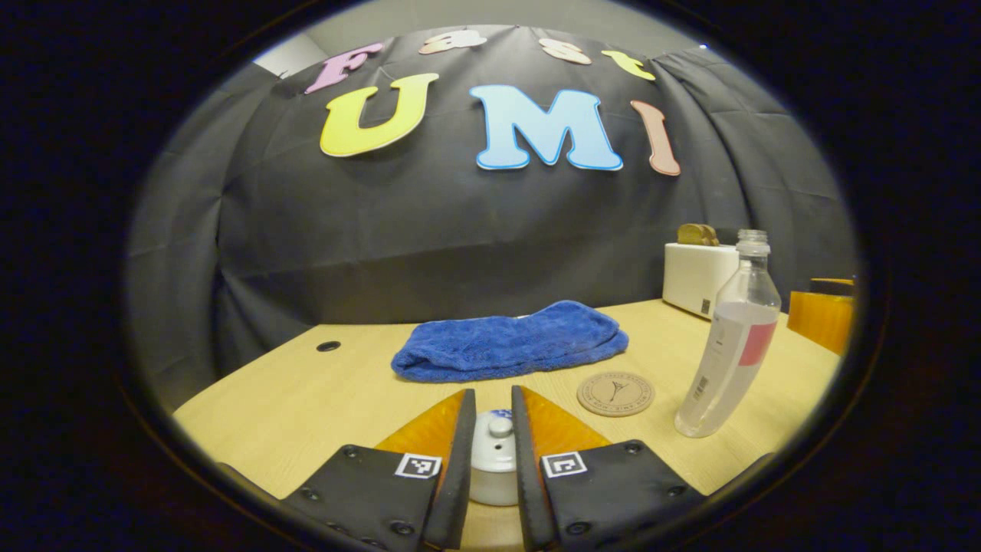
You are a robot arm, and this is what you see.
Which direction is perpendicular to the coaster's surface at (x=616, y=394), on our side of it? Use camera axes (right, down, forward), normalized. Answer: x=-0.12, y=-0.98, z=-0.15
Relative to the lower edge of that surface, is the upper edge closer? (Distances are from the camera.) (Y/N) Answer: N
